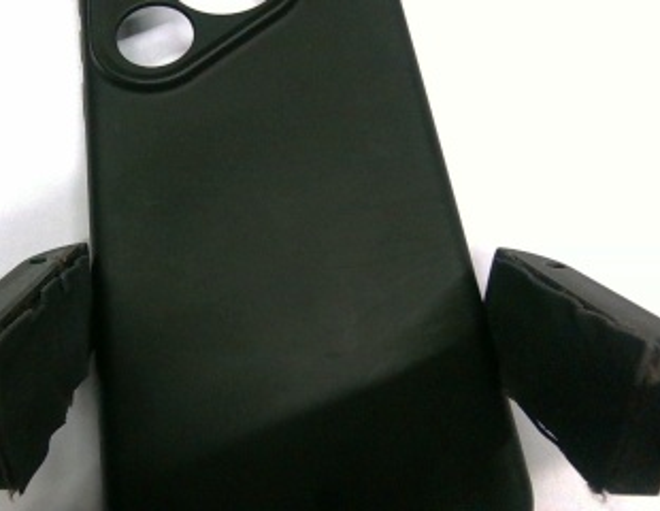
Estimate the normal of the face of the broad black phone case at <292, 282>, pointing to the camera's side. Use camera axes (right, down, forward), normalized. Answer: [0.16, -0.21, -0.96]
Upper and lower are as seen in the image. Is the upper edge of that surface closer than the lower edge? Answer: no
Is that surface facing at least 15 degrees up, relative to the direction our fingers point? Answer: yes
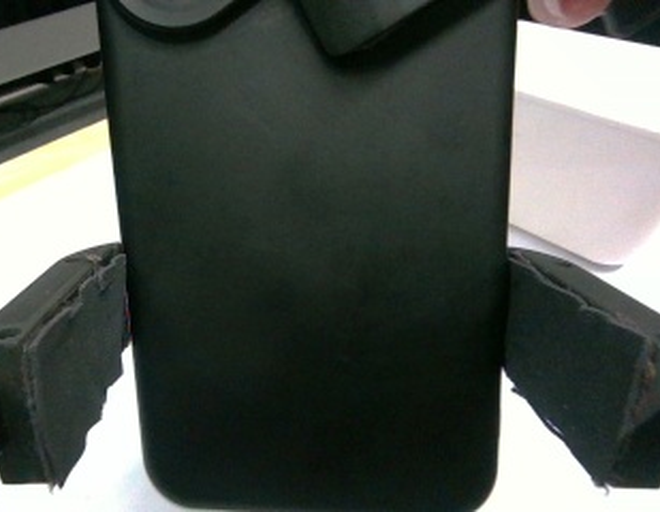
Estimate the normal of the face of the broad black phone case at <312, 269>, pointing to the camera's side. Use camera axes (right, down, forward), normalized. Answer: [0.06, 0.14, -0.99]
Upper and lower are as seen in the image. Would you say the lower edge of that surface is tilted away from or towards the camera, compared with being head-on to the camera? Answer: away
